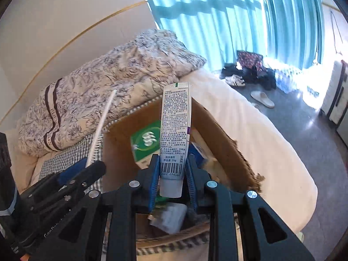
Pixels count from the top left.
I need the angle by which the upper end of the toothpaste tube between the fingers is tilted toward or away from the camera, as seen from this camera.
14° away from the camera.
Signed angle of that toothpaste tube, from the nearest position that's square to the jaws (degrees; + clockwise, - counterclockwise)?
4
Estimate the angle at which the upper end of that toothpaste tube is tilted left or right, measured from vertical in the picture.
3° right.
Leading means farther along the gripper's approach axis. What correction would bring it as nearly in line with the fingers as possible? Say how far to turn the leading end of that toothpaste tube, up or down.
Turn it 57° down.
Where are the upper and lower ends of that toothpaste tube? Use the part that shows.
column 177, row 81 and column 171, row 197
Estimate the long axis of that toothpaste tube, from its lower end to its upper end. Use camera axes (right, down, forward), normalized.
x=0.06, y=-0.96, z=0.27
